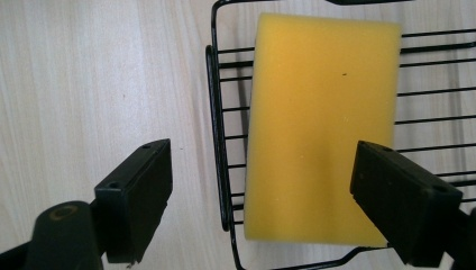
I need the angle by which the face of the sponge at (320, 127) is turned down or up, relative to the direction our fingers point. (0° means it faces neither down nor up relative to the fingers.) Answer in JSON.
{"direction": "up", "degrees": 17}
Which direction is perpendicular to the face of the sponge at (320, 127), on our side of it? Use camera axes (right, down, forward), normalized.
x=0.02, y=0.02, z=-1.00
